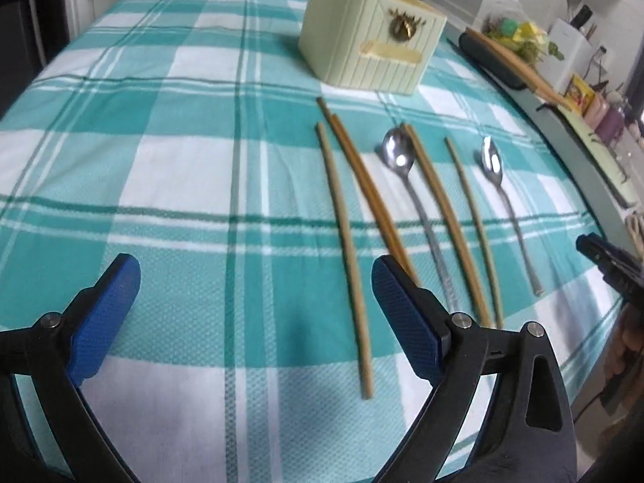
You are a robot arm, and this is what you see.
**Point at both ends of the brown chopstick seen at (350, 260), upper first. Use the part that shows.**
(319, 122) and (369, 398)

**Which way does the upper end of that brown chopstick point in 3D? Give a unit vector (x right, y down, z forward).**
(-0.13, -0.86, 0.49)

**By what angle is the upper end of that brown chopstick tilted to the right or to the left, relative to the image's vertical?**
To the left by 10 deg.

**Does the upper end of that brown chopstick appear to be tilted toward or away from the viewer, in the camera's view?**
Away from the viewer.

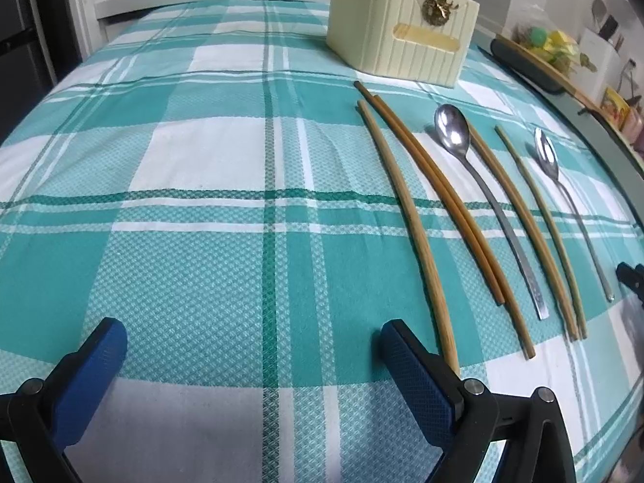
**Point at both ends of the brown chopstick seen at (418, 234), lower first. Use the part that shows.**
(453, 377) and (358, 100)

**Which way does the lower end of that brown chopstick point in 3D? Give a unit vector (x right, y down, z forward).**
(0.10, 0.80, -0.59)

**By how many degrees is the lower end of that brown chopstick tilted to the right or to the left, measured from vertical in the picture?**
To the right by 19 deg.

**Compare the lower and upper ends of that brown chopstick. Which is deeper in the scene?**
The upper end.

